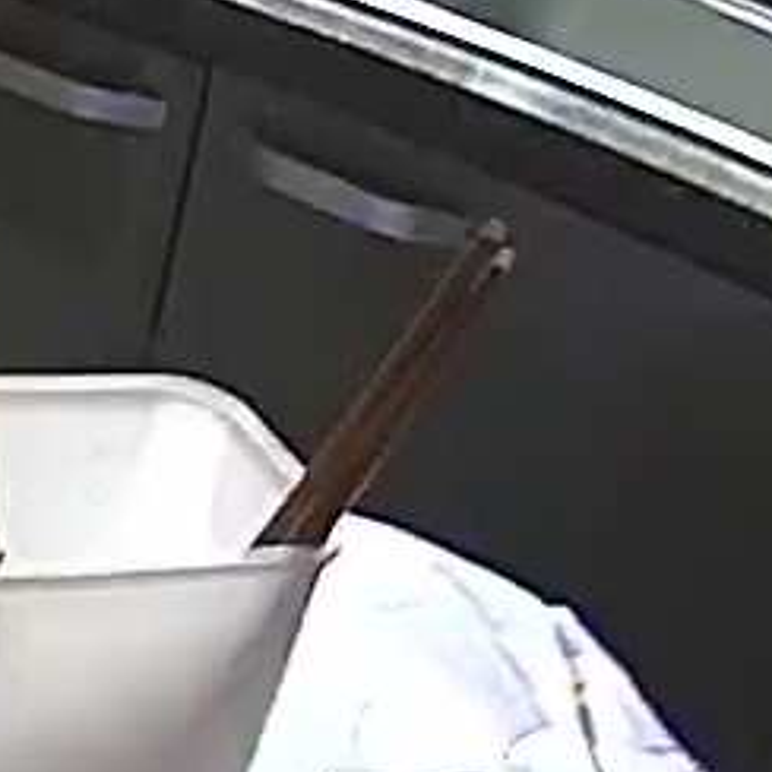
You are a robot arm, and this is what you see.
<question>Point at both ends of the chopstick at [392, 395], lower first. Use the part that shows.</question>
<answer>[279, 556] and [500, 231]</answer>
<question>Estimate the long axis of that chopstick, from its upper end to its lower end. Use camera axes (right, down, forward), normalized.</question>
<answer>[-0.56, 0.78, 0.27]</answer>
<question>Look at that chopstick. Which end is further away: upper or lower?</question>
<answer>lower</answer>
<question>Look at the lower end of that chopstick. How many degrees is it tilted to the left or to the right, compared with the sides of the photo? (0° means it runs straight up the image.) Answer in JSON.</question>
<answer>{"direction": "left", "degrees": 34}</answer>
